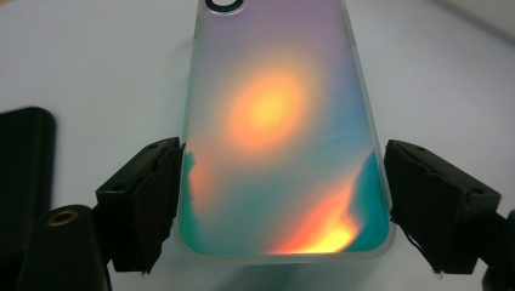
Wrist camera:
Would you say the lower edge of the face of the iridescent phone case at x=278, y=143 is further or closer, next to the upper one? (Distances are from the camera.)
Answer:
Closer
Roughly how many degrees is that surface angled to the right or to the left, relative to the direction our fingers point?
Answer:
4° left
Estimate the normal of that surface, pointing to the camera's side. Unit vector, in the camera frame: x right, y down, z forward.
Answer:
[-0.05, -0.37, -0.93]
